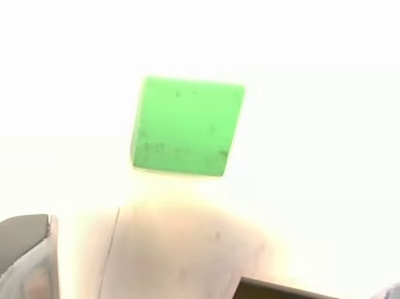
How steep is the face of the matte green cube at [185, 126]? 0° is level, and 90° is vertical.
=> 1°
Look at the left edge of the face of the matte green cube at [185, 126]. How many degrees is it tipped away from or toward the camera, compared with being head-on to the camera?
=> toward the camera by 5°
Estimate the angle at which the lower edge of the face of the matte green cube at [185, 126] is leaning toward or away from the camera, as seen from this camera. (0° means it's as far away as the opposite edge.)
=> away from the camera by 7°
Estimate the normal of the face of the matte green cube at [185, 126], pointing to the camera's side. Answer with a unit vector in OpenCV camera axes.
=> x=0.11, y=0.18, z=-0.98
